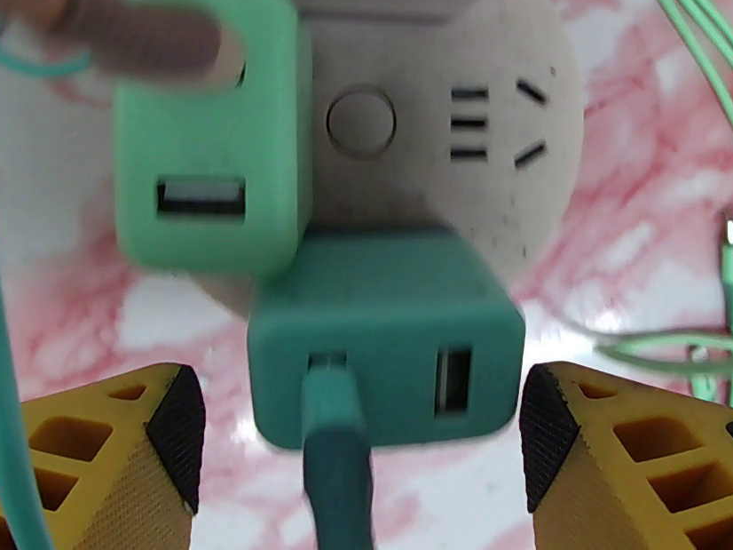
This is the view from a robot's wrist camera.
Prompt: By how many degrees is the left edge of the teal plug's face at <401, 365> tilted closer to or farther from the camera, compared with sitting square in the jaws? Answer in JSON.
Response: {"direction": "closer", "degrees": 3}

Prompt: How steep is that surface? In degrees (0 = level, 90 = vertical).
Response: 1 deg

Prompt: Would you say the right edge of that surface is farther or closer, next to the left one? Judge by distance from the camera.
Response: farther

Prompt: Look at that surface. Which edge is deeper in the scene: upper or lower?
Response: the lower edge

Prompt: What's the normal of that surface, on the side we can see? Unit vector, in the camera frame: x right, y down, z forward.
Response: (0.11, 0.28, -0.95)

